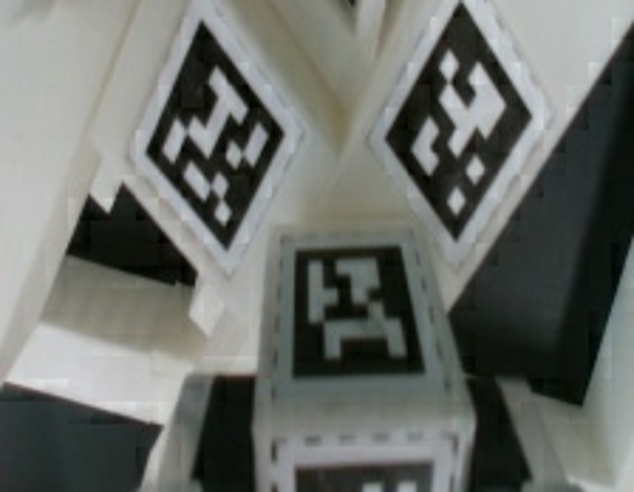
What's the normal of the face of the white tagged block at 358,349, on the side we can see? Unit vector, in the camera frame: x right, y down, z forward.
(-0.01, -0.84, -0.55)
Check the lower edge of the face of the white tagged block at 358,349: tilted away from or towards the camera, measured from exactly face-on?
towards the camera
